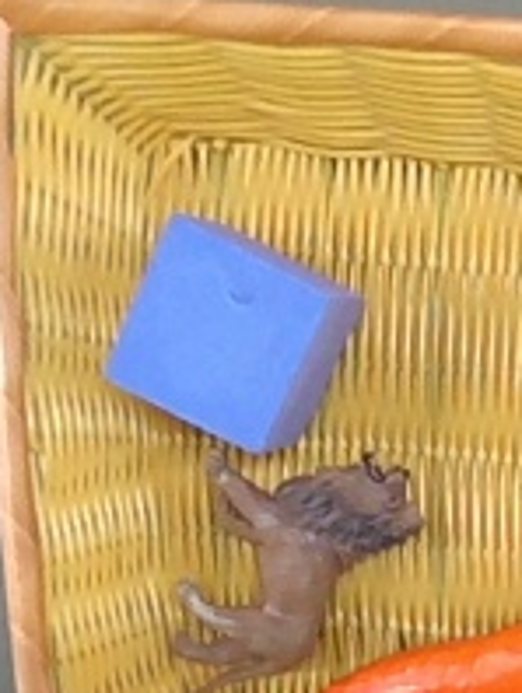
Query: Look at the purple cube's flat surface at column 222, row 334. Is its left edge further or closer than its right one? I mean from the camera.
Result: further
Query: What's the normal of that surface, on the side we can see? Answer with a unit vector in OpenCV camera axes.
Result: x=-0.25, y=-0.02, z=-0.97
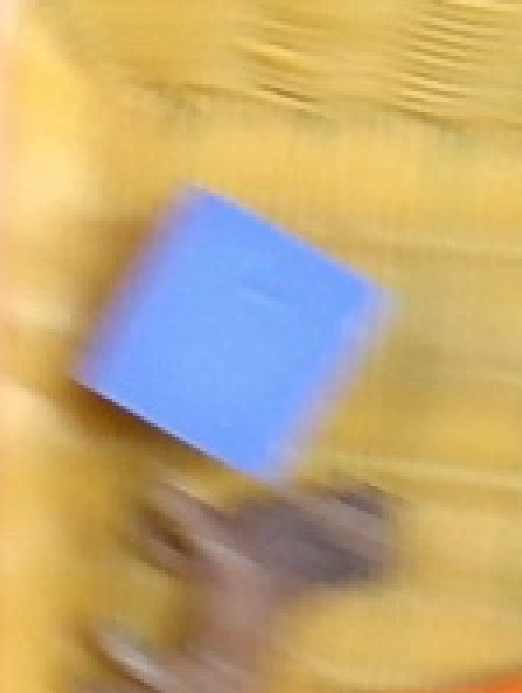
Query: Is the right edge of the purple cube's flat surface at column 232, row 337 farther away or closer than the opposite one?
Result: farther away
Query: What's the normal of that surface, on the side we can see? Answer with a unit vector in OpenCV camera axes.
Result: x=0.16, y=0.03, z=-0.99
